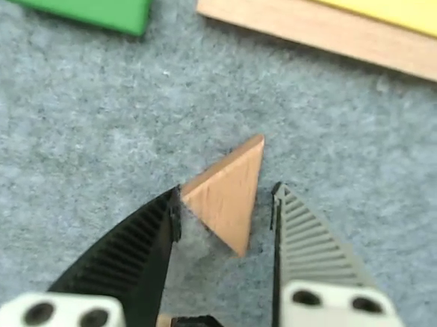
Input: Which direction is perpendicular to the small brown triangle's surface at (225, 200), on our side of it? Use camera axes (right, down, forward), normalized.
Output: (0.10, 0.43, -0.90)
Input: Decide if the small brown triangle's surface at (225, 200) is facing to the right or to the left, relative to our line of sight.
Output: Right.
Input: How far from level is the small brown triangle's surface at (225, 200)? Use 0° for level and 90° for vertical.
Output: 7 degrees.
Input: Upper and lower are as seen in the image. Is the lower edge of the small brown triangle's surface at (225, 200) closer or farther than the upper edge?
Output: Farther.
